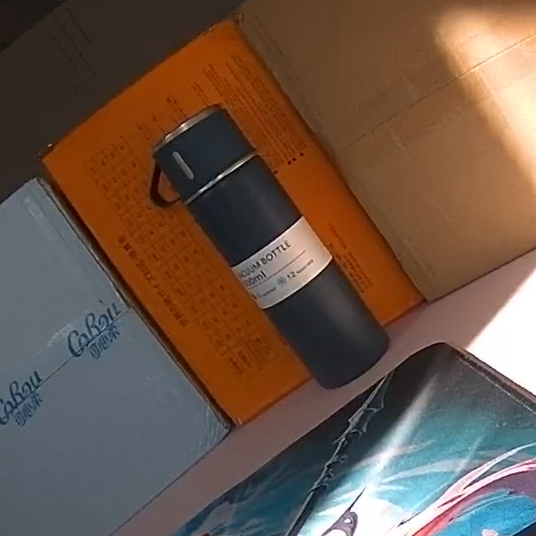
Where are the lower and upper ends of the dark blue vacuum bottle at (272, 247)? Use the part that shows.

(368, 369) and (178, 126)

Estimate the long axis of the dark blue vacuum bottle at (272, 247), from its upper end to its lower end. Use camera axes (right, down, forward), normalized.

(0.61, 0.78, 0.14)

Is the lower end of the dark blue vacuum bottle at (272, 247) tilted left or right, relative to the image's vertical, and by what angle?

38° right.

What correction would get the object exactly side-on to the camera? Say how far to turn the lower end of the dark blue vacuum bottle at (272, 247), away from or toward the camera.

Turn it 7° toward the camera.

